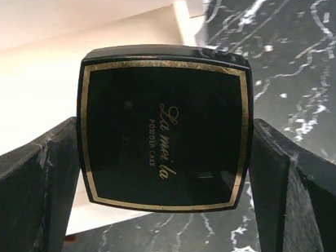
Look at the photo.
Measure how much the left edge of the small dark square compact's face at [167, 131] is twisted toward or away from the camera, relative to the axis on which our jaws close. away by 3°
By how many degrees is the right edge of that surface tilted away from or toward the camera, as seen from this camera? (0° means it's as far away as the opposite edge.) toward by 5°
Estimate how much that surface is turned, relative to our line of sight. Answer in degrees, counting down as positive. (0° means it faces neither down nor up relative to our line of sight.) 18
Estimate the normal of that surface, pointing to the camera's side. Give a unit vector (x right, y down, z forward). x=-0.09, y=0.29, z=-0.95
